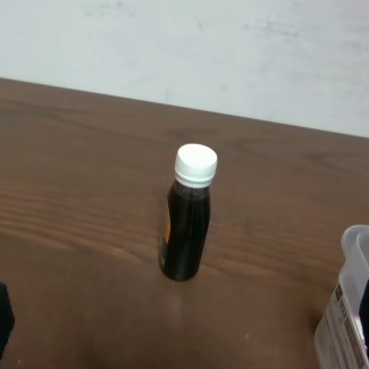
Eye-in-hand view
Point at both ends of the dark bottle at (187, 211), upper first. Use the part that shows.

(199, 144) and (176, 280)

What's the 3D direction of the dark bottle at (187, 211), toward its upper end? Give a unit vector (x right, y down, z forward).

x=0.14, y=-0.87, z=-0.48

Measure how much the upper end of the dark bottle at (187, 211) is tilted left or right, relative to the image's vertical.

Right by 10°.

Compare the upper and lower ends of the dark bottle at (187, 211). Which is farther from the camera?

Lower.

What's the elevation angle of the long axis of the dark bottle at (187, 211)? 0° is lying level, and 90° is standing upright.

84°.

